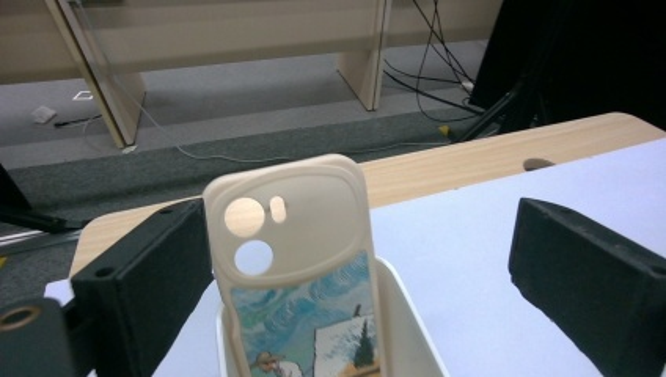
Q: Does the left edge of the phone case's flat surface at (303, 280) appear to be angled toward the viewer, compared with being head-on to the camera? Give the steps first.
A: Normal (right, down, forward): x=0.30, y=0.21, z=-0.93
Result: yes
